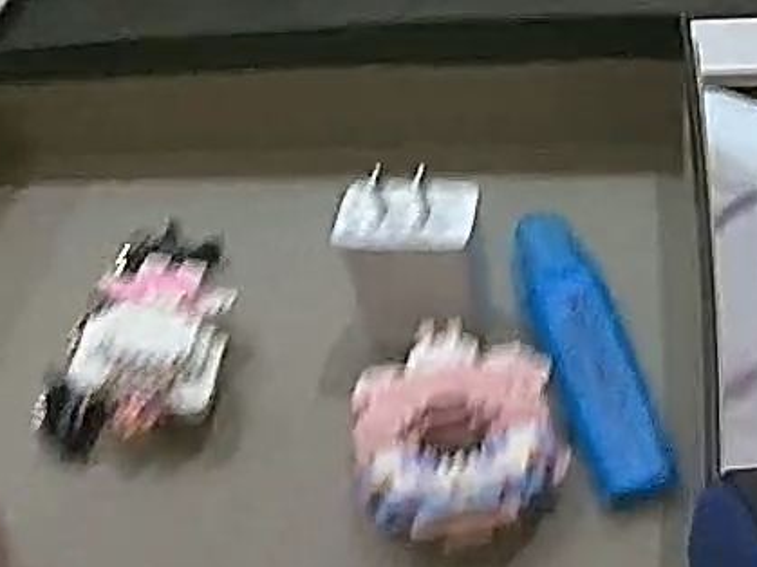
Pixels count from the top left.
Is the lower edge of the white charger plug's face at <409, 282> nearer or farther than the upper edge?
farther
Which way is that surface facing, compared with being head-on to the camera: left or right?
left
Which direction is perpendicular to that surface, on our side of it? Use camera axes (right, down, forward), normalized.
[-0.21, 0.71, -0.67]
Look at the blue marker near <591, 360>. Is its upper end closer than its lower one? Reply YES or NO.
NO
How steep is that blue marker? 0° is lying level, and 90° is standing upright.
3 deg
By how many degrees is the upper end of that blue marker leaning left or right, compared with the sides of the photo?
left by 22 deg
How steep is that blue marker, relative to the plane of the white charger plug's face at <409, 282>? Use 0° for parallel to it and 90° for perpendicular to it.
66 deg
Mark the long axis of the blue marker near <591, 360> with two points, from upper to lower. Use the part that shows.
<531, 214> and <648, 507>
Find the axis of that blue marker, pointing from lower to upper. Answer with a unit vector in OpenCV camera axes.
[-0.20, -0.75, 0.64]
